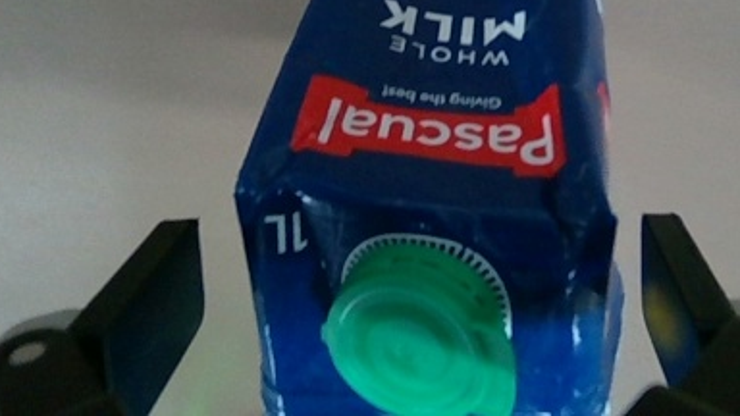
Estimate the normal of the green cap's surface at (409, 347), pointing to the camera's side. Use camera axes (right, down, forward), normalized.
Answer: x=-0.22, y=0.61, z=-0.76
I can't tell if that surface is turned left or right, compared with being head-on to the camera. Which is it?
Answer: Left
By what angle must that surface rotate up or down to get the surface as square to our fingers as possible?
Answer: Turn it up by 13°
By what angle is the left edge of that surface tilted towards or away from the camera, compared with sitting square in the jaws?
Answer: Away by 7°
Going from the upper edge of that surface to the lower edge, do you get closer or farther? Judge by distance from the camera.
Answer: Farther
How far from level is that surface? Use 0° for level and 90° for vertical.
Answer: 10°
